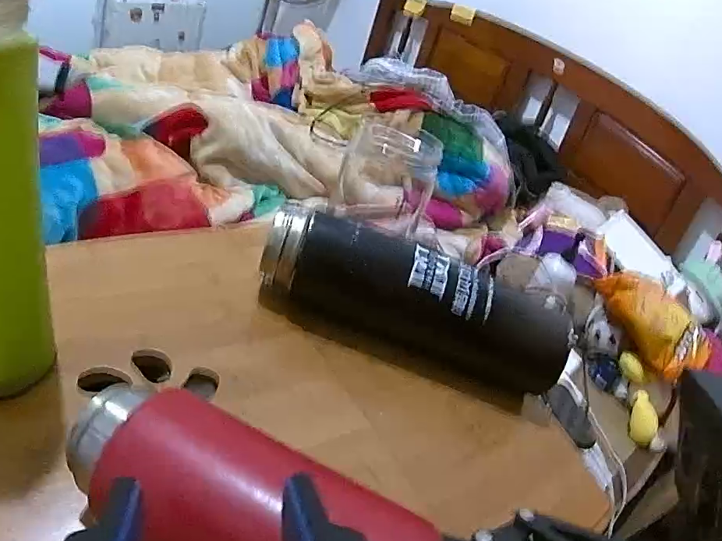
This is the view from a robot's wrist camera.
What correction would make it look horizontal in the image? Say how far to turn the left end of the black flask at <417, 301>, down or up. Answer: Turn it down by 24 degrees
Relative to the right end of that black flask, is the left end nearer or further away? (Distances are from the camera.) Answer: Nearer
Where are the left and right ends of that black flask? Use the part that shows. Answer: <266, 240> and <562, 372>
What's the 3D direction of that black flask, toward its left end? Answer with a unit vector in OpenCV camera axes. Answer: x=-0.93, y=-0.37, z=-0.09
